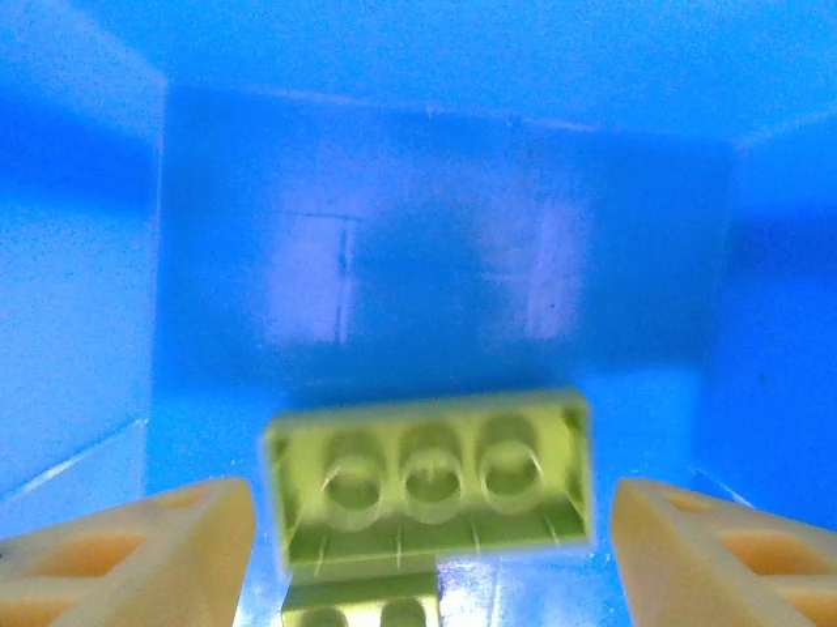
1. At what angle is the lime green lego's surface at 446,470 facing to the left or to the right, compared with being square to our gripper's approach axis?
4 deg to the right
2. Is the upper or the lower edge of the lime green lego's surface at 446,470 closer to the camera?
The upper edge
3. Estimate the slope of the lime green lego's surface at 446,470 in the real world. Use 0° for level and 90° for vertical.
2 deg
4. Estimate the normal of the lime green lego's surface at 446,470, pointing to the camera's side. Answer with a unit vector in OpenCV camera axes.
(0.04, 0.14, -0.99)
